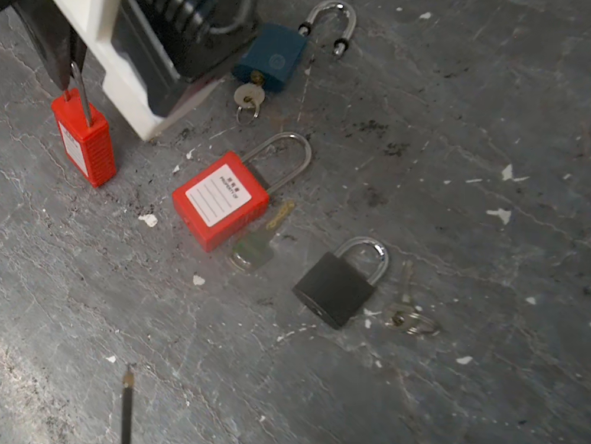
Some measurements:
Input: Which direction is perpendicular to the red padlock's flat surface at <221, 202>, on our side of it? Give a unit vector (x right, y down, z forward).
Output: [0.16, -0.40, -0.90]
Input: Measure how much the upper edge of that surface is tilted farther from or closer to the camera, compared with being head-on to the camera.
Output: Farther from the camera by 26 degrees.
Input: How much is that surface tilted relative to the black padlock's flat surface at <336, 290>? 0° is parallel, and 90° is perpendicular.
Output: 1 degree.
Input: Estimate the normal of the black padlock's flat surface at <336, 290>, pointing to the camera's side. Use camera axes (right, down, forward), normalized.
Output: [0.16, -0.39, -0.91]
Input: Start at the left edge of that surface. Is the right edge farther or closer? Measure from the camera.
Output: Farther.
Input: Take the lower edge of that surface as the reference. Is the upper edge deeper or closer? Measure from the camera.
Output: Deeper.
